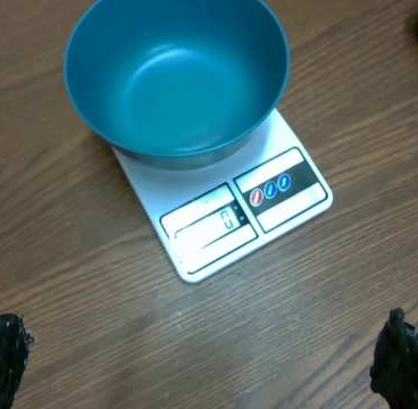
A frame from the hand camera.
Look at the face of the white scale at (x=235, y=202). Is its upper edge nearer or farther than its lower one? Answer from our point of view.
Farther.

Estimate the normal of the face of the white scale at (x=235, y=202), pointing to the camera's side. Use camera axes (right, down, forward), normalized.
(0.04, -0.24, -0.97)

